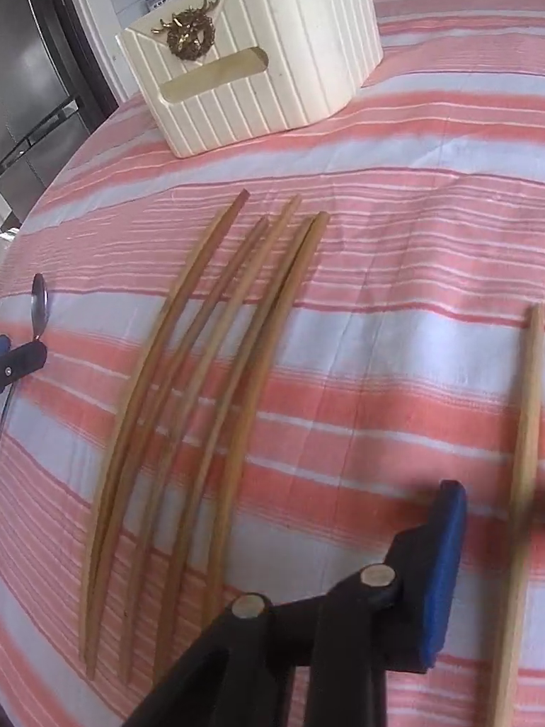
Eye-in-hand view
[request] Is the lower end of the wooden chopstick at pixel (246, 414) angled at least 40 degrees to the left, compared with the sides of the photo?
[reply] No.
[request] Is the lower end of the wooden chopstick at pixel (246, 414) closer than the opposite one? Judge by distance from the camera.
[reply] Yes.
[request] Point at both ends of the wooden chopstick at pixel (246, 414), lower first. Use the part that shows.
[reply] (209, 625) and (323, 212)
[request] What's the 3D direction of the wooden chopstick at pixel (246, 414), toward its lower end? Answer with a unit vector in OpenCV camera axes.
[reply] x=-0.30, y=0.89, z=-0.34
